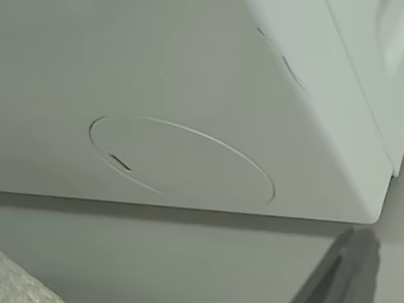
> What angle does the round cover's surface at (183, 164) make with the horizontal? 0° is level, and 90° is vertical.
89°
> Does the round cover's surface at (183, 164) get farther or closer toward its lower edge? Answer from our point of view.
farther
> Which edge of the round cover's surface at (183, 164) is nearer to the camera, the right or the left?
the right edge
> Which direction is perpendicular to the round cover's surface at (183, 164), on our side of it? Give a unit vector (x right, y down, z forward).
[-0.35, 0.84, -0.41]
